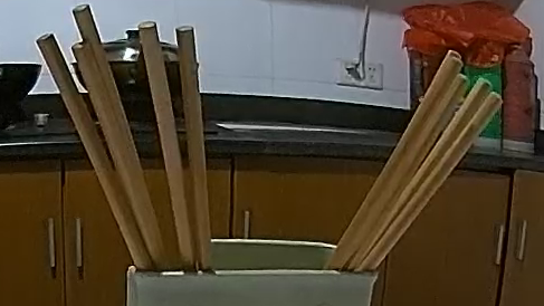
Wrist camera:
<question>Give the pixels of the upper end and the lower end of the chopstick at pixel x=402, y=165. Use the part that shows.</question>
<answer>x=463, y=58 and x=336, y=271</answer>
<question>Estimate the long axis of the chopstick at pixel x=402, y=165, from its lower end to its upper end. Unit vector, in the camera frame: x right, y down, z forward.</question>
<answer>x=0.48, y=-0.86, z=-0.17</answer>
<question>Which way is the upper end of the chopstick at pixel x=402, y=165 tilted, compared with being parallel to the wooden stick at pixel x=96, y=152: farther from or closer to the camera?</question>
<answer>Farther from the camera</answer>
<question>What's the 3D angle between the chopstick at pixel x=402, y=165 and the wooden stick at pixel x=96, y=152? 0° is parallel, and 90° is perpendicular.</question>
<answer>44°</answer>
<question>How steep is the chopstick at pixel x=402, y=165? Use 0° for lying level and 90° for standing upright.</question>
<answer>64°</answer>
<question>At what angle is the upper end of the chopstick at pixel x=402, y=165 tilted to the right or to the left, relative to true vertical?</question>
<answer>To the right by 26°</answer>
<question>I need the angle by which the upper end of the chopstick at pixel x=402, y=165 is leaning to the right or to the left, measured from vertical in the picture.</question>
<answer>To the right by 31°</answer>
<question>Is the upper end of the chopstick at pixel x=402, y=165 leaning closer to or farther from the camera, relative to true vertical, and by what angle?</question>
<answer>Closer to the camera by 2°</answer>
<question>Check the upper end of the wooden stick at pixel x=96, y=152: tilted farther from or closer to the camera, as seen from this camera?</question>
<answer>Closer to the camera</answer>
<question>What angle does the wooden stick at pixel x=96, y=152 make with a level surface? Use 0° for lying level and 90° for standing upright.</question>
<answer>63°</answer>
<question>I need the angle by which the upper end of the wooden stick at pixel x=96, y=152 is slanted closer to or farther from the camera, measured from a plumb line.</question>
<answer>Closer to the camera by 19°</answer>
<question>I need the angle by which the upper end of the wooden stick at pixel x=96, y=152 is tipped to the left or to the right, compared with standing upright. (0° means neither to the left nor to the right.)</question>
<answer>To the left by 21°</answer>
